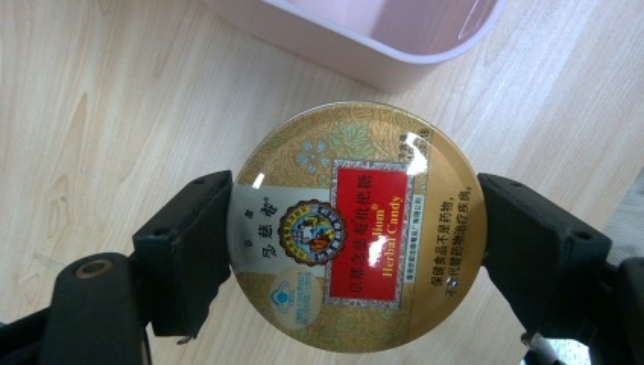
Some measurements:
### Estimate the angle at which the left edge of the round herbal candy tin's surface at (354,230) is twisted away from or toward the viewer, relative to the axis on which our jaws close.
3° away

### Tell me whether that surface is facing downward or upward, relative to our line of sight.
Down

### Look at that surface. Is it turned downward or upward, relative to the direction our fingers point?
Up

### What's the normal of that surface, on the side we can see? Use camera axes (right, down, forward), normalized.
x=-0.05, y=0.15, z=-0.99

